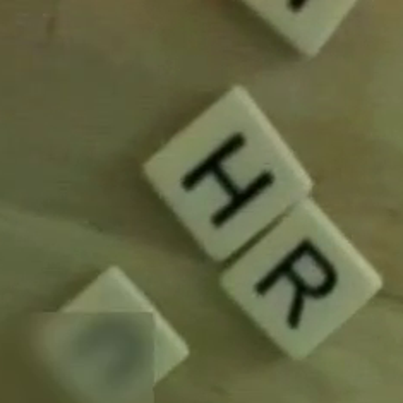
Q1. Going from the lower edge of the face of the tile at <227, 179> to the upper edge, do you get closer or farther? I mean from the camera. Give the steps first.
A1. Normal (right, down, forward): [0.04, 0.17, -0.98]
Result: closer

